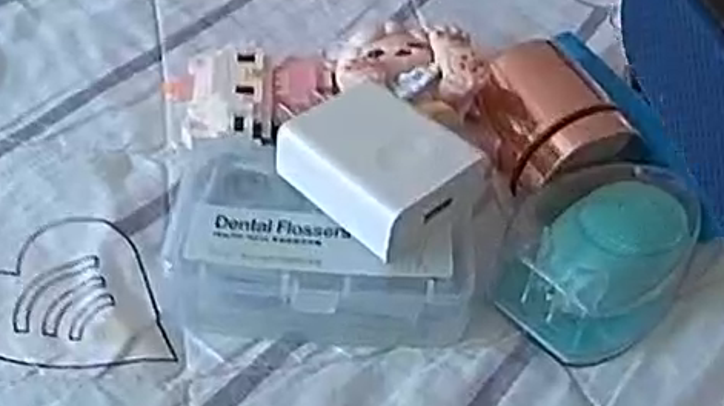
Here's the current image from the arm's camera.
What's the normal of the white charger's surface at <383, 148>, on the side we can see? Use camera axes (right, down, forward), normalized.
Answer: [0.06, -0.65, -0.75]
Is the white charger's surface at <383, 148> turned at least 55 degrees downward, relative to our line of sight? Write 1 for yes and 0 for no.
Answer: 0
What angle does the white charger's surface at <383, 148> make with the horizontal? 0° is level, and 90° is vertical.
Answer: 3 degrees
